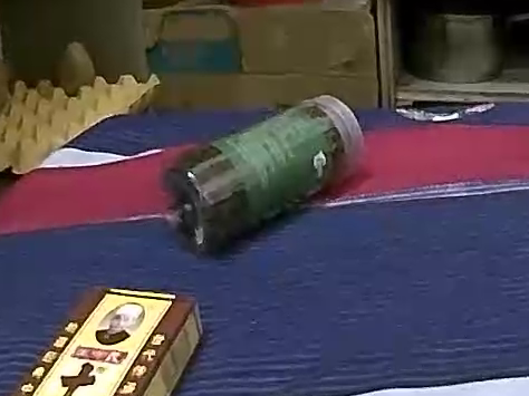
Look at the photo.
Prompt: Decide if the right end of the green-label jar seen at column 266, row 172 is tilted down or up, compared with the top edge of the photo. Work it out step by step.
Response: Ends: right column 359, row 123; left column 174, row 223
Result: Up

